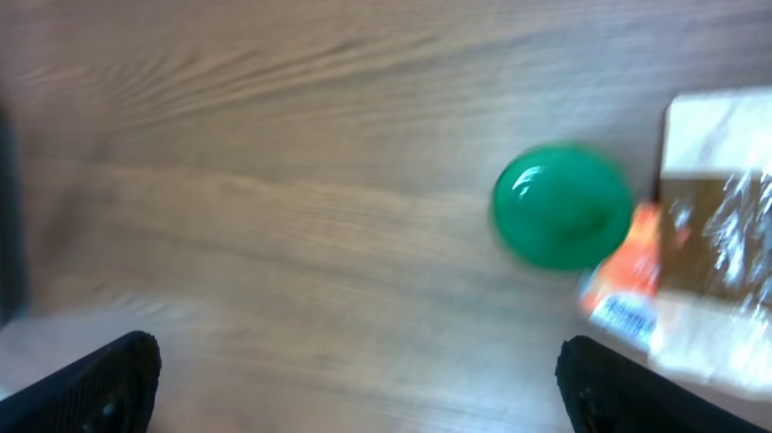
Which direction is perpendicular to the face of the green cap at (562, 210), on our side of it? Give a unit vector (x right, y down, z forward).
[-0.39, 0.18, -0.90]
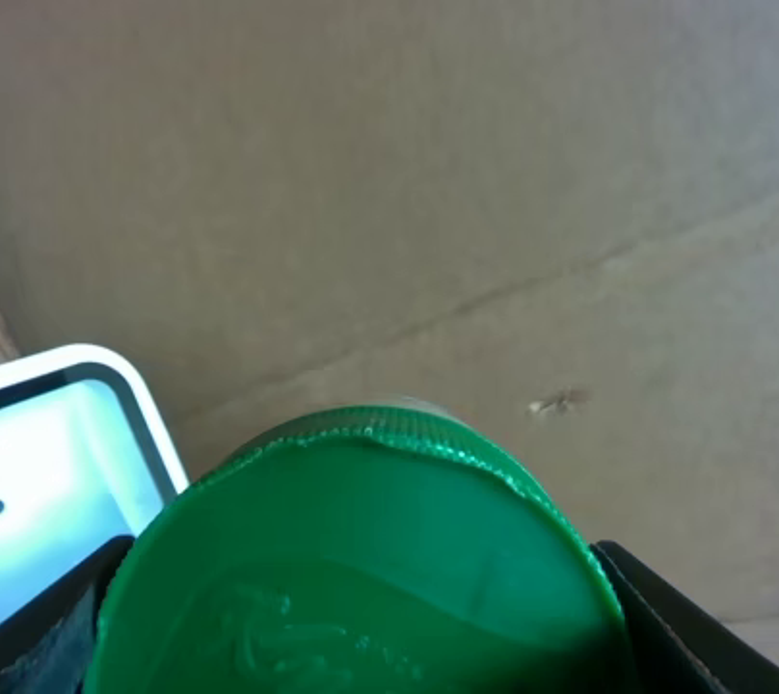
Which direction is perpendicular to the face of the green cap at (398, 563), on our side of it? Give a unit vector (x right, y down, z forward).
[-0.04, -0.07, -1.00]
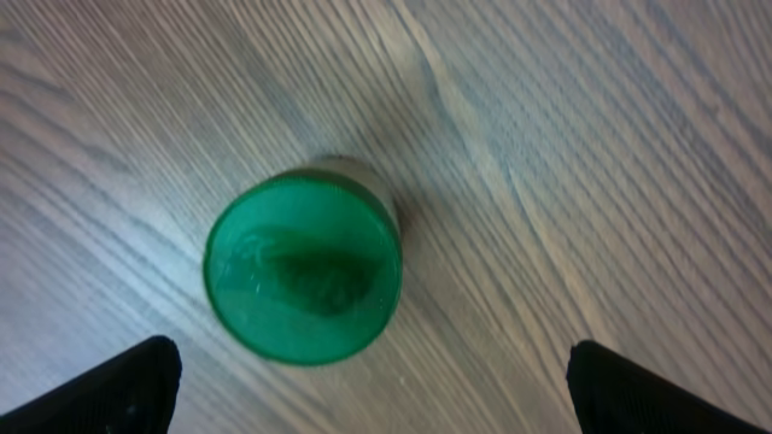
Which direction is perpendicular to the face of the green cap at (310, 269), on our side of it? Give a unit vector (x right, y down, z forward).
[0.02, 0.22, -0.98]
